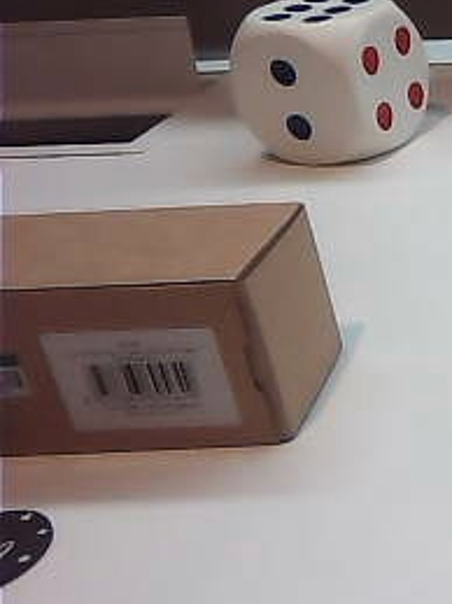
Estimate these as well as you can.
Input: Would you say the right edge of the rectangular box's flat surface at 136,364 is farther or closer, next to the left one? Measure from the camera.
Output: closer
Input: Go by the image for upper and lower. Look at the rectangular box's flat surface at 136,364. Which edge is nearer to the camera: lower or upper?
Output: upper
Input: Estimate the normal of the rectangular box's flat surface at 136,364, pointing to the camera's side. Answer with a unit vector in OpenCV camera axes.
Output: x=-0.38, y=0.46, z=-0.80
